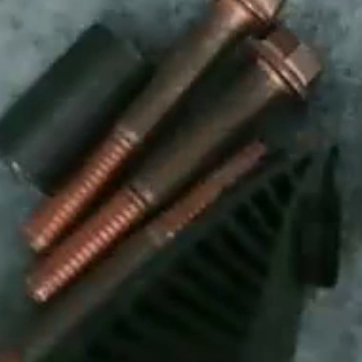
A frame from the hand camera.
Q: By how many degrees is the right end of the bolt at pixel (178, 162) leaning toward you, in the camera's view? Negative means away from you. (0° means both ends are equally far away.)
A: 2
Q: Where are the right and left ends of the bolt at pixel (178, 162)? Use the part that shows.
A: (307, 46) and (30, 295)
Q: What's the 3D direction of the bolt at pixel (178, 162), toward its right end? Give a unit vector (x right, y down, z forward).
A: (0.74, -0.68, -0.05)
